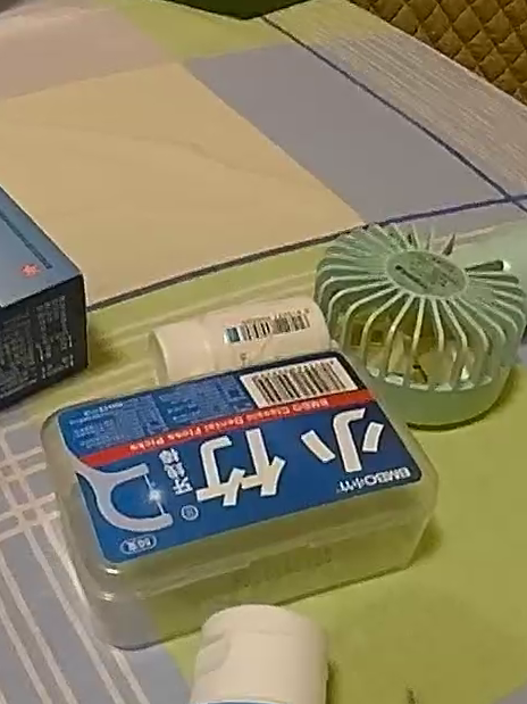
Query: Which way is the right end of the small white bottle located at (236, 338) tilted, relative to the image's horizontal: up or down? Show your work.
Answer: Ends: right (325, 317); left (147, 361)
Result: up
